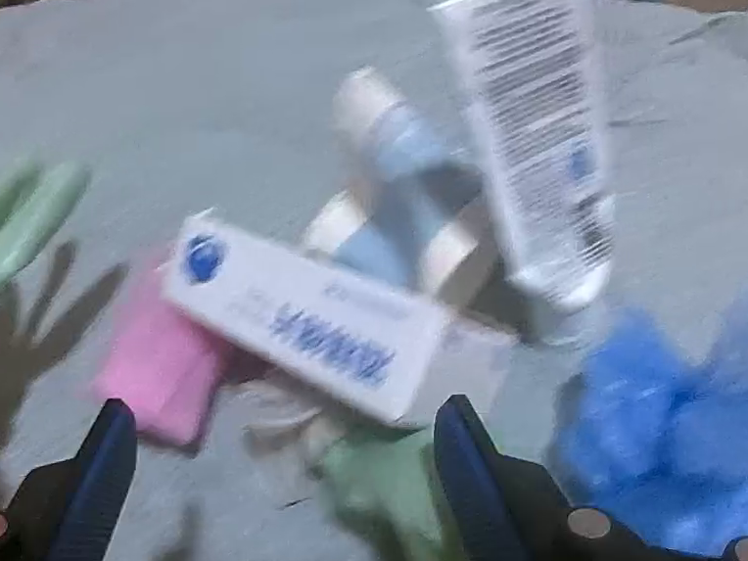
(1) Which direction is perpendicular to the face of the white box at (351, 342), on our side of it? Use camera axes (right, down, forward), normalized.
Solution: [-0.49, -0.19, -0.85]
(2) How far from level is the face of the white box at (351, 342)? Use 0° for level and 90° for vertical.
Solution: 35°
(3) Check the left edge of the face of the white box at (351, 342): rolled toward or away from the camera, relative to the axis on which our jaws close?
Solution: Away from the camera
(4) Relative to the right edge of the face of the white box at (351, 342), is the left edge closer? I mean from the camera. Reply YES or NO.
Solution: NO
